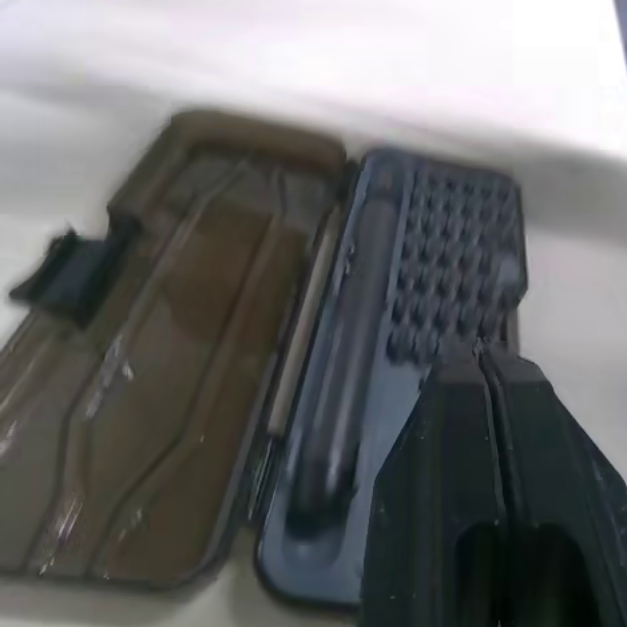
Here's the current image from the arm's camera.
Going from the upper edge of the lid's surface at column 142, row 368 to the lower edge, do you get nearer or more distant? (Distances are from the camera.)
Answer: Nearer
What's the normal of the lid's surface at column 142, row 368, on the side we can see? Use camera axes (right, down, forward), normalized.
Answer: [0.06, -0.60, -0.79]
